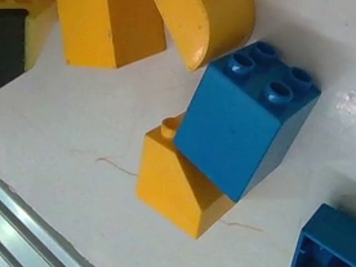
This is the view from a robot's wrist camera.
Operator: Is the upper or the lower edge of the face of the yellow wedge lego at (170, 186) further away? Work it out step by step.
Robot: Normal (right, down, forward): (-0.62, 0.34, -0.70)
Result: The lower edge.
